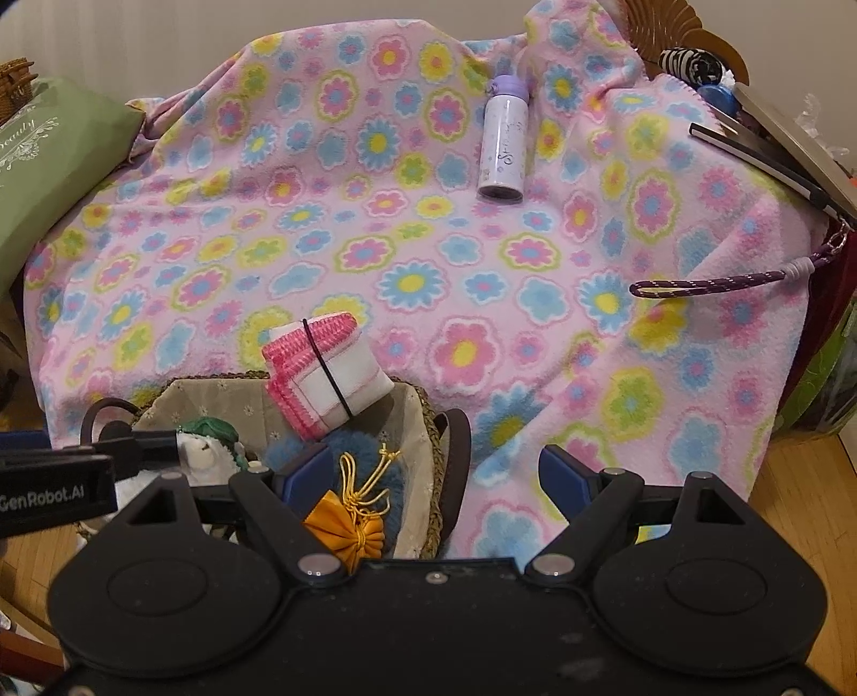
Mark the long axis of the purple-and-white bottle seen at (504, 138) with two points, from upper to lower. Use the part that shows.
(507, 74) and (501, 202)
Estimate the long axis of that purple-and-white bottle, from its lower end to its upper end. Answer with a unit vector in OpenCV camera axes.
(0.09, -1.00, -0.04)
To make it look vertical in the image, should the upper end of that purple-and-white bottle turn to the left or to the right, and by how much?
Turn it 3 deg to the left
